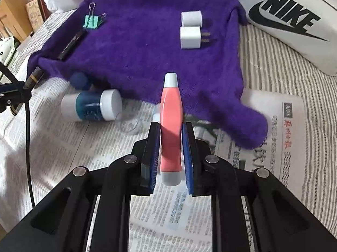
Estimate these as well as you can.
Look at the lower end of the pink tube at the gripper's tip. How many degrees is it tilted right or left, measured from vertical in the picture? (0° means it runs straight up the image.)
0°

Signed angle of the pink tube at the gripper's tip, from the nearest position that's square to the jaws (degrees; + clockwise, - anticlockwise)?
0

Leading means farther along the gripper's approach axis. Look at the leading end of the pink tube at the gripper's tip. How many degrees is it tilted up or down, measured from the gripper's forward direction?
up by 53°

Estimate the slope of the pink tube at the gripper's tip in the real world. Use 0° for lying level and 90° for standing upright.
10°

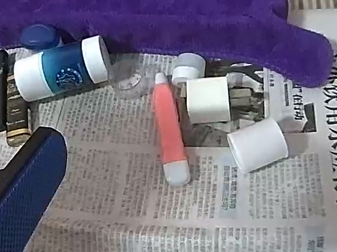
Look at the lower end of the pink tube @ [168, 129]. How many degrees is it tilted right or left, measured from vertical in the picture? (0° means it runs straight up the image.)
right by 10°

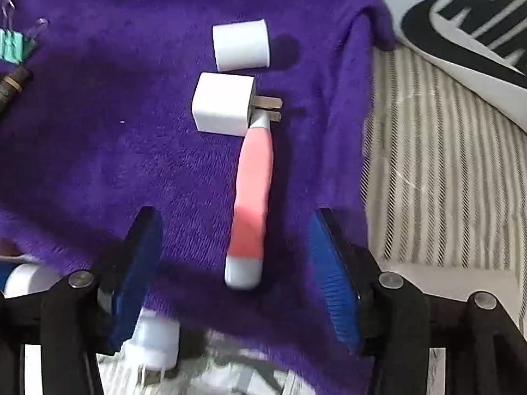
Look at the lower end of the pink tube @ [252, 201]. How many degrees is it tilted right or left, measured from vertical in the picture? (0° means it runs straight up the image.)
left by 6°

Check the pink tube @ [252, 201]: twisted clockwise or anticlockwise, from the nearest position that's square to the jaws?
clockwise

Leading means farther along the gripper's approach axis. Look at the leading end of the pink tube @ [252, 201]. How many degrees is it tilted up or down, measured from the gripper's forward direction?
up by 49°

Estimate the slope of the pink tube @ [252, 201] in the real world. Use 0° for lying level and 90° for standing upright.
4°

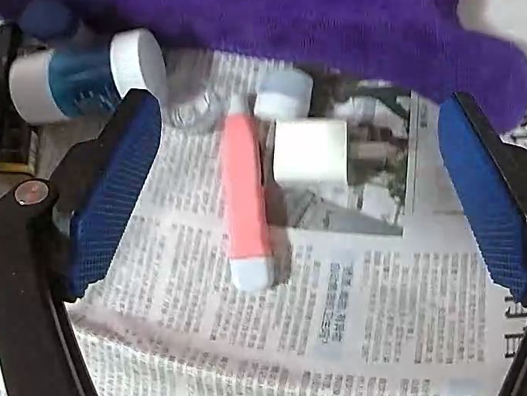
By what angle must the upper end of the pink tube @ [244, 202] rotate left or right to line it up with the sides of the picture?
turn it right by 7°

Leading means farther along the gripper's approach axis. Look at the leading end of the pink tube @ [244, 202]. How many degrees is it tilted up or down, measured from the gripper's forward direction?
up by 37°

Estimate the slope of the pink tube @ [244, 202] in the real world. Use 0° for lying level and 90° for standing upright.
1°

